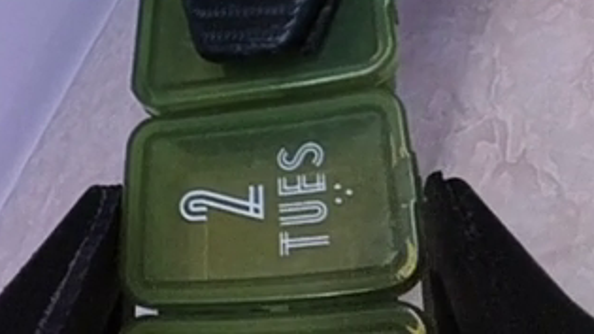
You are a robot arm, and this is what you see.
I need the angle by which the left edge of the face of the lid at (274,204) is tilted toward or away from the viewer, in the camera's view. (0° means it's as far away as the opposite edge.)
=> away by 13 degrees
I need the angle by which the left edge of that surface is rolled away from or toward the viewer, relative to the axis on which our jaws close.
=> away by 13 degrees
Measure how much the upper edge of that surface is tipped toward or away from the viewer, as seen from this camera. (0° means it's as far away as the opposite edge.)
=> away by 8 degrees
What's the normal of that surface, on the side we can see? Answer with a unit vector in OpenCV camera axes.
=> [-0.20, -0.18, -0.96]
